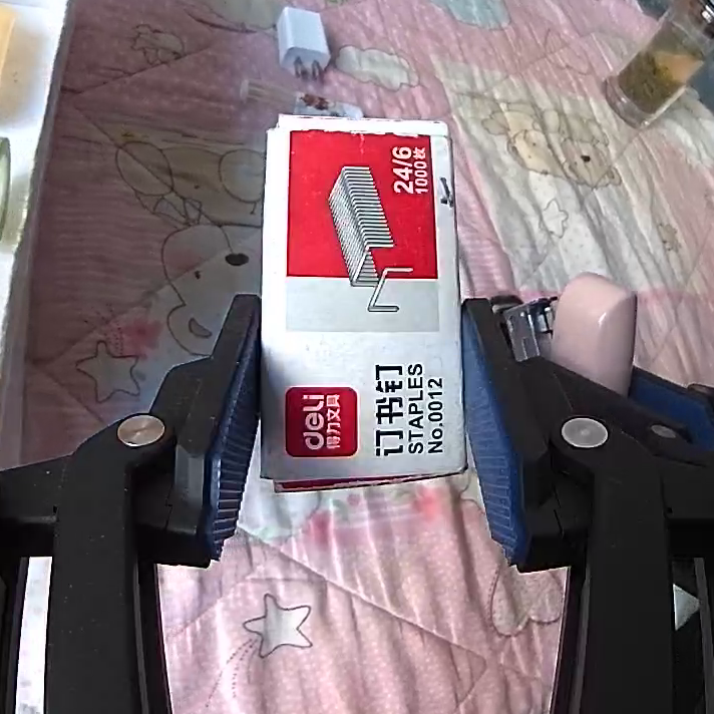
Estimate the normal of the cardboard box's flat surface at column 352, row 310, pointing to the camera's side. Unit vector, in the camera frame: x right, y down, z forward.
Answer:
x=0.16, y=-0.01, z=-0.99
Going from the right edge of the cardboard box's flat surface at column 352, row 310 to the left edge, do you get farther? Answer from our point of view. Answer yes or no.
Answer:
No.
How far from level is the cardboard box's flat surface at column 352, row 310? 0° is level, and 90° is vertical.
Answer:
27 degrees.
